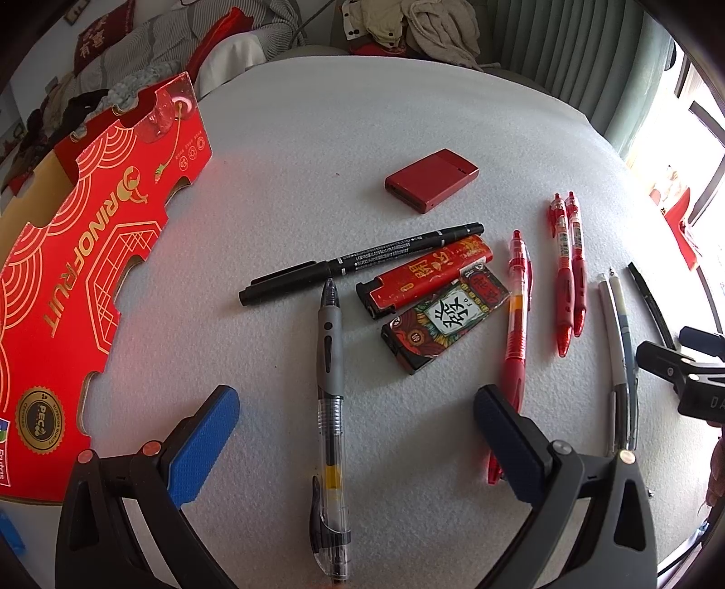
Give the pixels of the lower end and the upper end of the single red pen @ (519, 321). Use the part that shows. (507, 412) and (519, 229)
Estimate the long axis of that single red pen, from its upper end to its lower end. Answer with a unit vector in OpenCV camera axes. (-0.26, 0.89, -0.38)
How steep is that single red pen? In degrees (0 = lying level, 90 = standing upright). 0 deg
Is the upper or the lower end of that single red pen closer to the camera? the lower end
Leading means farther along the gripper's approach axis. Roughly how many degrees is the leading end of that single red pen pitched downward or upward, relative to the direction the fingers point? upward by 56 deg
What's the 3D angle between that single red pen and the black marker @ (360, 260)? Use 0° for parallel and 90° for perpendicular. 58 deg
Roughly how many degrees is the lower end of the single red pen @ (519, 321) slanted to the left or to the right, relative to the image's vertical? to the left by 4 deg
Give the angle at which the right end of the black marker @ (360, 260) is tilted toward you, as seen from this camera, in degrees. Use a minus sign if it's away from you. -7
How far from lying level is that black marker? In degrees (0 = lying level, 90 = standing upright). 0 deg
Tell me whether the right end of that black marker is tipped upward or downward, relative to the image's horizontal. upward
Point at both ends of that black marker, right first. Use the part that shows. (484, 228) and (239, 298)
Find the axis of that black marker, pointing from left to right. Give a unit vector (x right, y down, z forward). (0.96, -0.29, 0.07)
